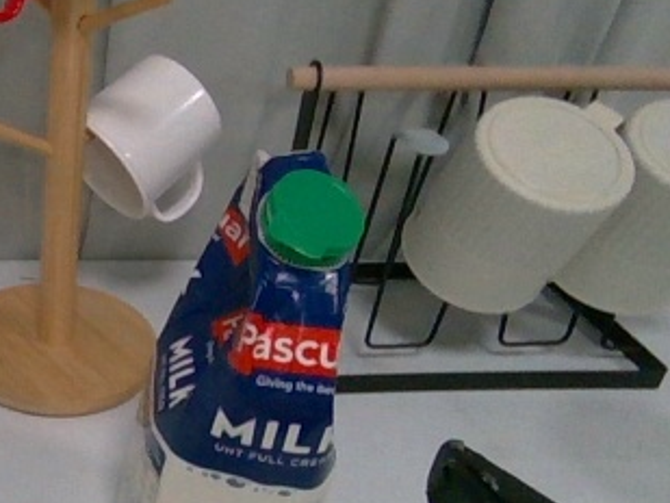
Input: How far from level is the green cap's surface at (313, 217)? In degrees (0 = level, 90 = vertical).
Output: 47°
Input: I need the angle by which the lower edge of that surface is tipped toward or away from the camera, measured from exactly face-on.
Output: 16° toward the camera
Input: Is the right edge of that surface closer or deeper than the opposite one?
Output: Deeper
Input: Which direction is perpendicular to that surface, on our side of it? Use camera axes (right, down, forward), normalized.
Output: [0.28, -0.23, -0.93]
